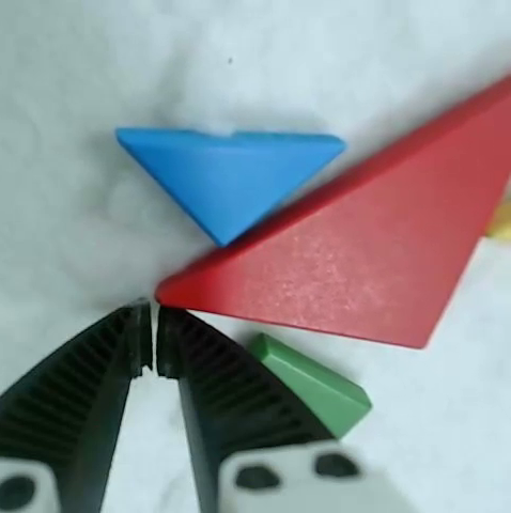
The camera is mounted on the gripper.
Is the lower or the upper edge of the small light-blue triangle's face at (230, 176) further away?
Lower.
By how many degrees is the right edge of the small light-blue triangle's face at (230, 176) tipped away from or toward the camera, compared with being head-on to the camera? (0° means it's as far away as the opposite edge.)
Away by 14 degrees.
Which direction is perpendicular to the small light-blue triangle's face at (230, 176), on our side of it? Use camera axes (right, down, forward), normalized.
x=0.27, y=0.44, z=-0.86
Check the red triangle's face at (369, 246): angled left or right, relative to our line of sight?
Right.
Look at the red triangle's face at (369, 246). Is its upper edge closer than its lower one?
Yes.
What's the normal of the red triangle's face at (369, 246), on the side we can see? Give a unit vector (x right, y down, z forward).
x=0.17, y=0.39, z=-0.91
